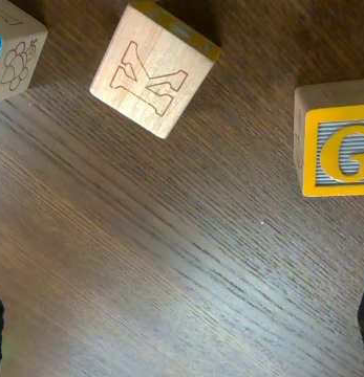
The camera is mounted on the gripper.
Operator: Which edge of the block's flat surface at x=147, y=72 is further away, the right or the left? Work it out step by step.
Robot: Normal (right, down, forward): (-0.17, 0.46, -0.87)
Result: the left edge
